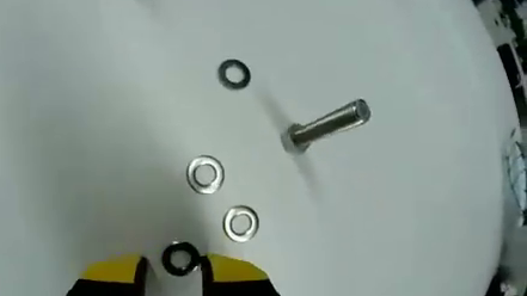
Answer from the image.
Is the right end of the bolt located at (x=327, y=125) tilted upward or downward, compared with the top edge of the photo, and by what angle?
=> 23 degrees up
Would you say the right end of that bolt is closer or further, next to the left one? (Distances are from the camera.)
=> Closer
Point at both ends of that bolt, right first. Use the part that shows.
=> (x=368, y=106) and (x=284, y=143)
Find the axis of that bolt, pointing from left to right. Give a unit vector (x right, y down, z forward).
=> [0.34, -0.15, -0.93]
